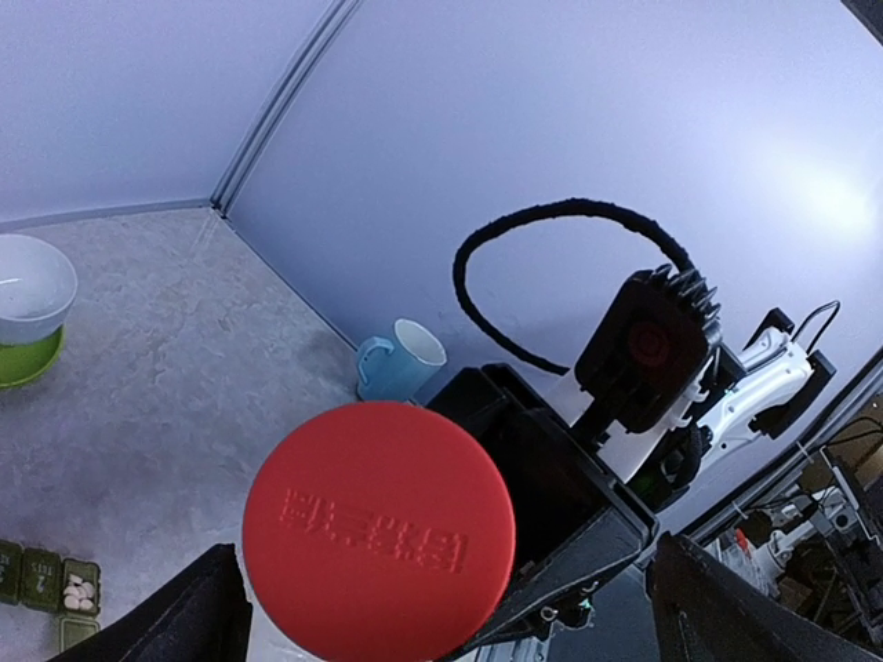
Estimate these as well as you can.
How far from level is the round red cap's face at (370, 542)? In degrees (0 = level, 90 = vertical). 51°
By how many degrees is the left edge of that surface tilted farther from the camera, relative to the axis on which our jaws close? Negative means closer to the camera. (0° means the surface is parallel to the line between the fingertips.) 2
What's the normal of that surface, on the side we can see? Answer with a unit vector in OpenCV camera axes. (-0.05, -0.47, -0.88)
